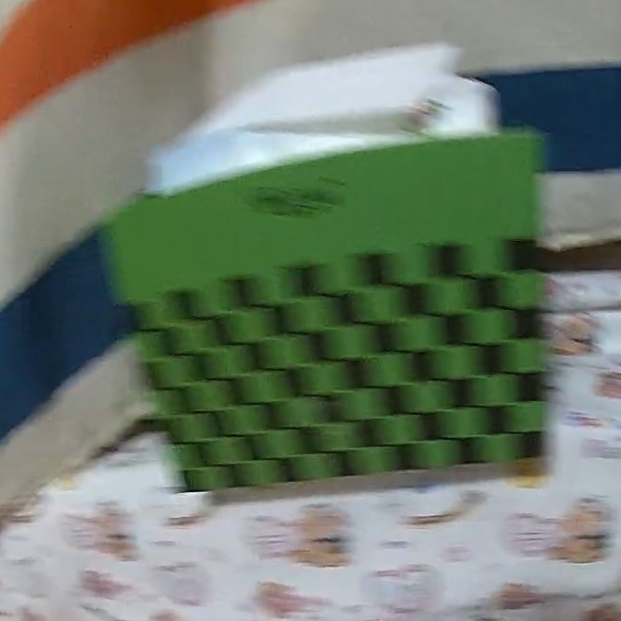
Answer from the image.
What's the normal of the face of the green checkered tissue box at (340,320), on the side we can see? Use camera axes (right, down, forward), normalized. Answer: x=-0.24, y=0.27, z=-0.93
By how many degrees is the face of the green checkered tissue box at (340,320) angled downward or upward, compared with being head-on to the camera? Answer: 17 degrees down
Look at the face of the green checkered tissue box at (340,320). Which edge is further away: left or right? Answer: left
